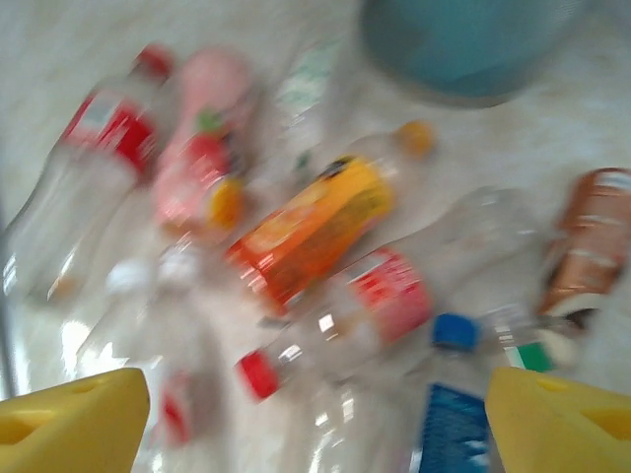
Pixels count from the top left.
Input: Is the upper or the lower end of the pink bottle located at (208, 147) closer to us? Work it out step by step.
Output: Ends: upper (228, 48); lower (189, 240)
Axis, lower to upper (right, down, forward): (0.04, -0.89, 0.45)
Result: lower
